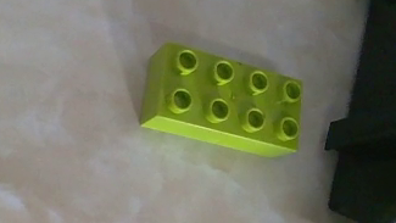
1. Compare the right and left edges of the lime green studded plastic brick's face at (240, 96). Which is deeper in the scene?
right
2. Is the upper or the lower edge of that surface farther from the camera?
upper
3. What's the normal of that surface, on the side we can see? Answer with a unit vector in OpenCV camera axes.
(0.43, -0.24, -0.87)
